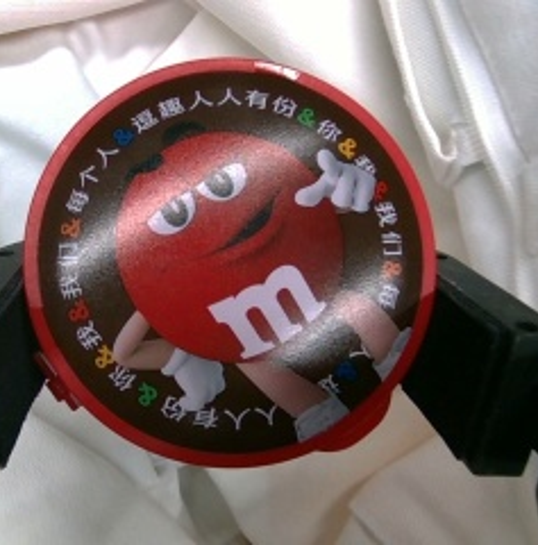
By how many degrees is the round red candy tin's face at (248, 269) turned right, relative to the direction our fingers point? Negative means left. 0
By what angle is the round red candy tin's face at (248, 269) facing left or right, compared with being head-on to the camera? 7° right
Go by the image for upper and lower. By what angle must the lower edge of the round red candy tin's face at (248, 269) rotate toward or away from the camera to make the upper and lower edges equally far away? turn it 2° away from the camera
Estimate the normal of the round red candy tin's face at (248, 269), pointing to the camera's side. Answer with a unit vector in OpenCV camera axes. [0.17, -0.03, -0.99]
